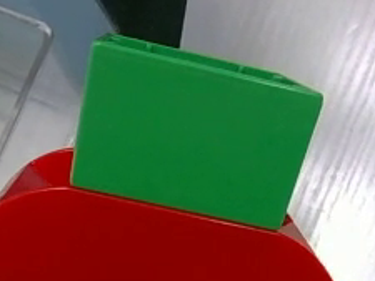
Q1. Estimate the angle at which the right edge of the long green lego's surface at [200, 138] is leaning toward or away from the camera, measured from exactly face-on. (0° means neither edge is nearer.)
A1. away by 2°

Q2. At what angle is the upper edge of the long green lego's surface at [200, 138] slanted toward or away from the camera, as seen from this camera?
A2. toward by 1°

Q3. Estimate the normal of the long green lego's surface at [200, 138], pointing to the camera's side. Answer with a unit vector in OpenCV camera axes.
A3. x=0.02, y=0.03, z=-1.00

